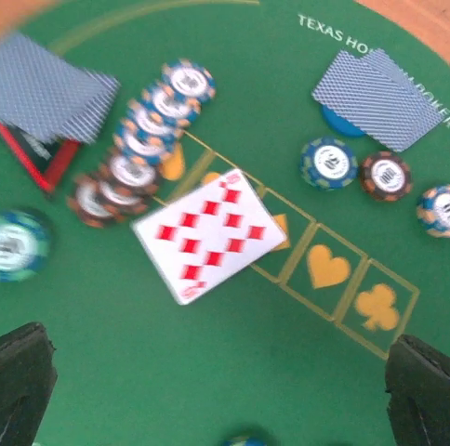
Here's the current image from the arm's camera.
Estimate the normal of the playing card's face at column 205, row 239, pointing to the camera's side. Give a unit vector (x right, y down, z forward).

(0.19, -0.27, -0.94)

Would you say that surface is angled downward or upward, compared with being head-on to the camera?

Up.

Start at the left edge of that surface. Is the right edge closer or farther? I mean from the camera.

Farther.

